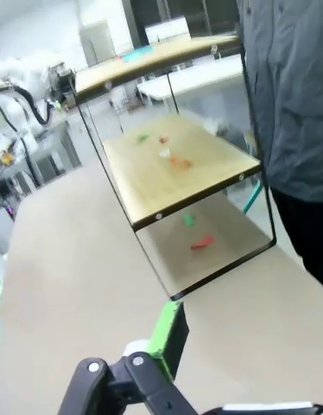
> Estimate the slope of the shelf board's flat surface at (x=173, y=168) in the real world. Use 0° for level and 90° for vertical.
0°
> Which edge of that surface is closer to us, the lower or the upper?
the lower edge
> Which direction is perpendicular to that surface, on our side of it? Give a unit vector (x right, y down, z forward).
x=-0.33, y=-0.79, z=-0.51
